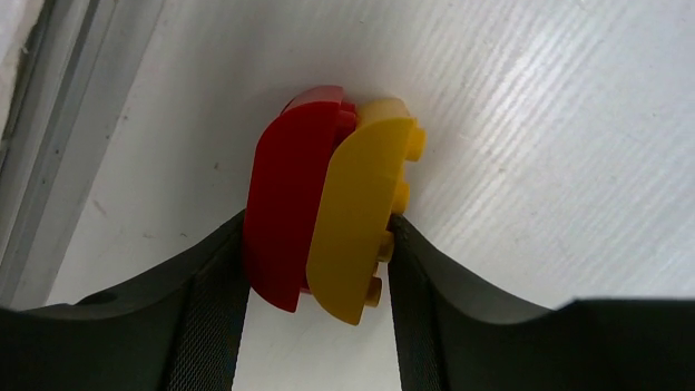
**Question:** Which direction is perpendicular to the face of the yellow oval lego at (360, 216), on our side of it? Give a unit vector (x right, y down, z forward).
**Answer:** (-0.02, 0.34, -0.94)

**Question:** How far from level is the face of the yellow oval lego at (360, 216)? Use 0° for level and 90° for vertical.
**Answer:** 1°

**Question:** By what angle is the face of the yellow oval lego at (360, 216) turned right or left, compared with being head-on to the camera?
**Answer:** 0°

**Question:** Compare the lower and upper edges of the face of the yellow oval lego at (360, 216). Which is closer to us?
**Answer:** Upper

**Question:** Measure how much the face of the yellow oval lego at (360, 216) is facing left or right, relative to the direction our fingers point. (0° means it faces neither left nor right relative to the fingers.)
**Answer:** Left by 3°

